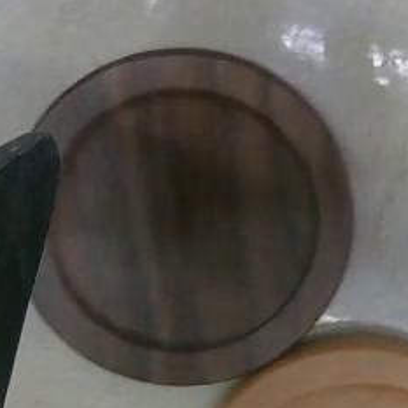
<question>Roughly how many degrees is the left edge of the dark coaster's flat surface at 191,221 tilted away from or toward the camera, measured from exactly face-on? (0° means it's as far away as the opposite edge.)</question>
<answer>away by 3°</answer>
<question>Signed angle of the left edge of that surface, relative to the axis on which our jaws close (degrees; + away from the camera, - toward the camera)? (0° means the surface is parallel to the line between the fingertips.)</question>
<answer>-3</answer>
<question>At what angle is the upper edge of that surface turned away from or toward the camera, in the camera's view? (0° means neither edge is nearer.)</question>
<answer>toward by 18°</answer>
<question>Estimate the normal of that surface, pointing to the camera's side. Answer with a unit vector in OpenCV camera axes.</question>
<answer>[-0.03, 0.28, -0.96]</answer>
